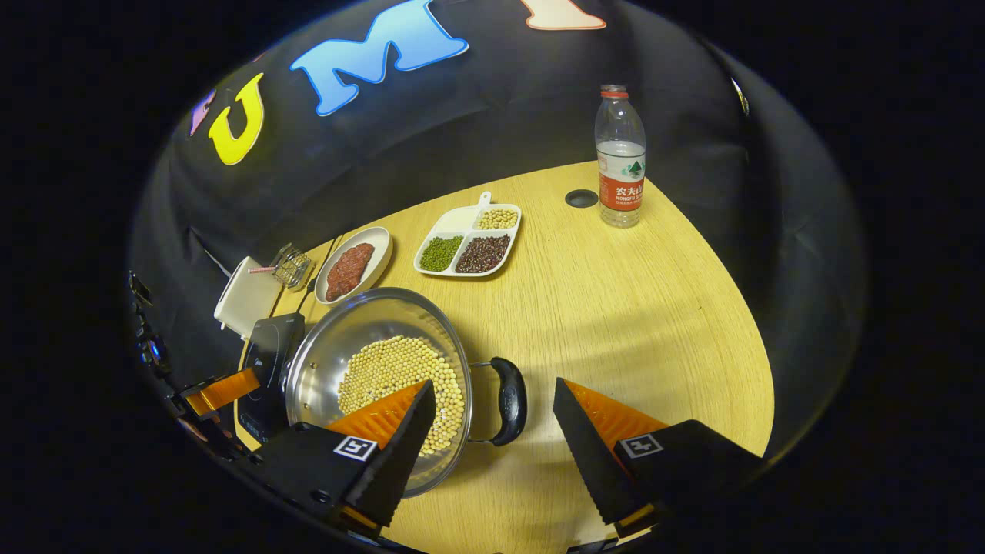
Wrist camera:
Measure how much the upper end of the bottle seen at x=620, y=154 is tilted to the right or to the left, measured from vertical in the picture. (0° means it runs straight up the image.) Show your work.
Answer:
Ends: upper x=609, y=85; lower x=619, y=227
Result: Left by 4°.
